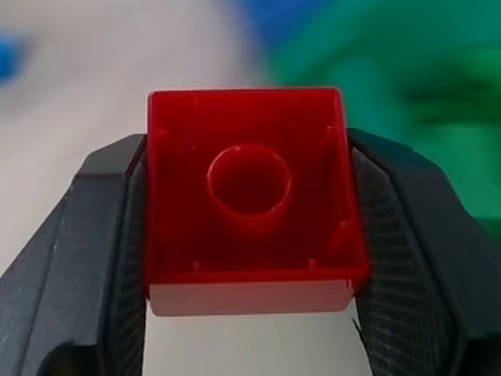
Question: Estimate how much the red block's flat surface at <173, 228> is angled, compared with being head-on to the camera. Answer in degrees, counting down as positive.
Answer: -10

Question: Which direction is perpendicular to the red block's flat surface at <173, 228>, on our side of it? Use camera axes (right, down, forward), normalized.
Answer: x=0.10, y=-0.24, z=-0.97

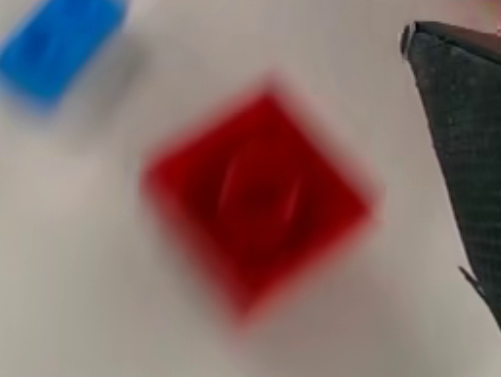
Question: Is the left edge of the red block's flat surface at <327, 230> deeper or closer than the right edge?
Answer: Closer.

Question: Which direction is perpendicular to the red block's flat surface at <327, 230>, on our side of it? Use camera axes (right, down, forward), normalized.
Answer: x=0.12, y=-0.33, z=-0.94

